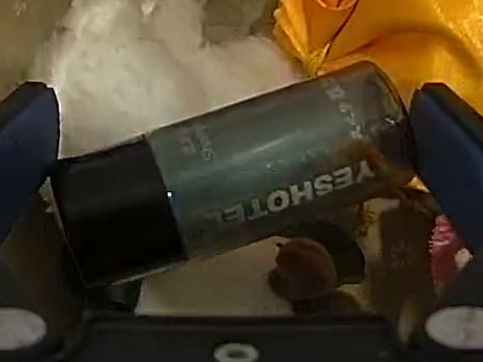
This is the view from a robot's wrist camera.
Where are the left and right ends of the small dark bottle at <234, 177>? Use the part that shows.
<60, 235> and <405, 110>

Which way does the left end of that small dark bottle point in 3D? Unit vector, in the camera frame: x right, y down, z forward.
[-0.93, 0.35, -0.07]

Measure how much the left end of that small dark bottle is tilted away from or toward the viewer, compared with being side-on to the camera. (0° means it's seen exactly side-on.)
4° toward the viewer.

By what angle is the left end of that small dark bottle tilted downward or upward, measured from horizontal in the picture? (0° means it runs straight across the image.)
20° downward.

